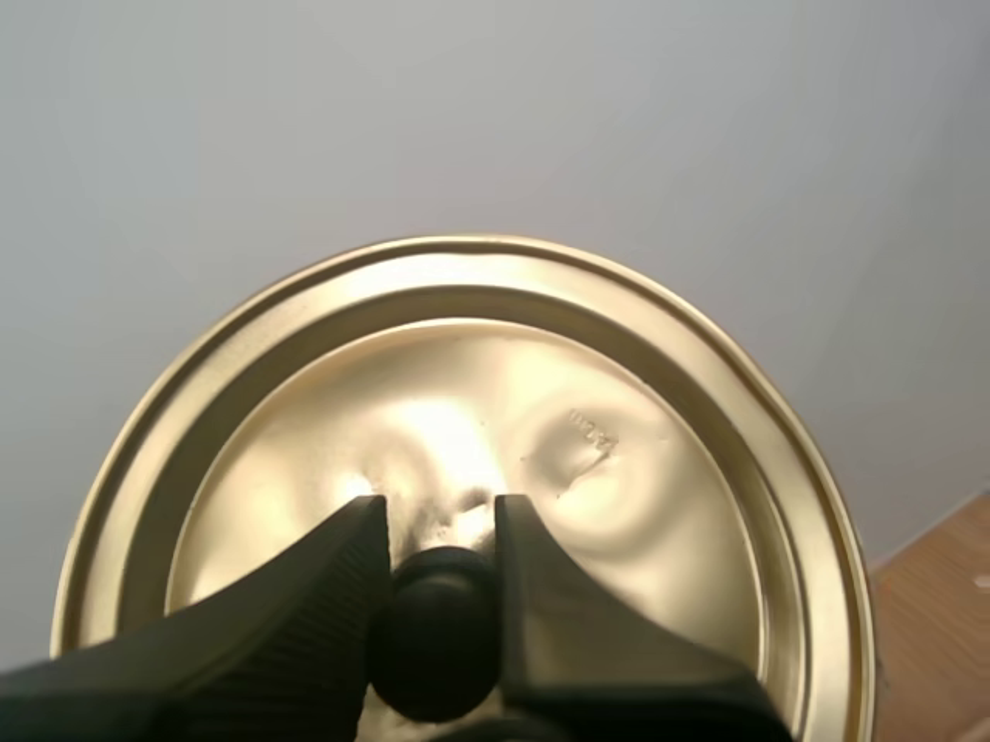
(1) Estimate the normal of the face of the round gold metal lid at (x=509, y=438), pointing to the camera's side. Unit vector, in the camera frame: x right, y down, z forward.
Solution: [-0.08, -0.12, -0.99]
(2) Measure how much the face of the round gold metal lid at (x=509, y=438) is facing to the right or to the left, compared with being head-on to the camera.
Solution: 3 deg to the left.
